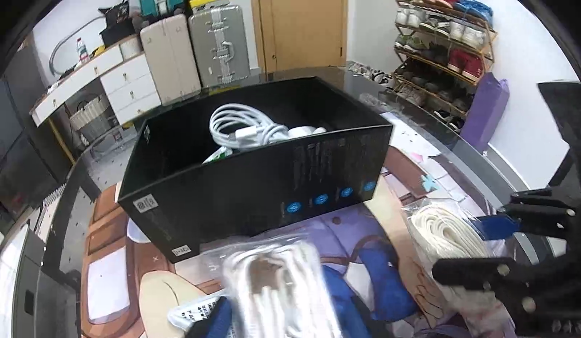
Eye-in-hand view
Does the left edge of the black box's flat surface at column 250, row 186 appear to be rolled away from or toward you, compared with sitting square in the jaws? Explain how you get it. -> Normal (right, down, forward): [0.32, 0.58, -0.75]
Line between the fingertips: [1.00, 0.01, 0.02]
Result: Toward me.
